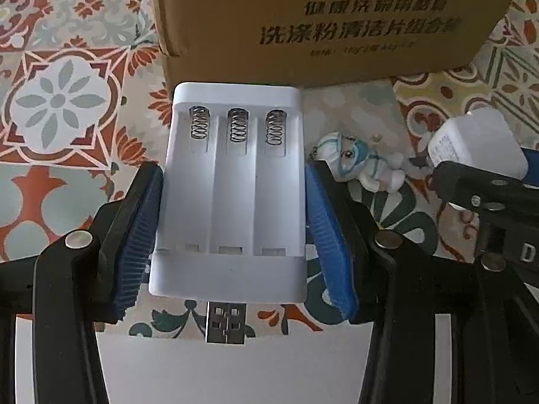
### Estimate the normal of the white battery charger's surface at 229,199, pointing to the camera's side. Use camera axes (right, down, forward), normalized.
[0.16, -0.18, -0.97]

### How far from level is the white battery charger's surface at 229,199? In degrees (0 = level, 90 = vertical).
11 deg

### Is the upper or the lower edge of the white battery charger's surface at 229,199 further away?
the upper edge

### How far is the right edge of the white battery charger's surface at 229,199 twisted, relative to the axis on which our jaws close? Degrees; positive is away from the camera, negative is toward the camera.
3

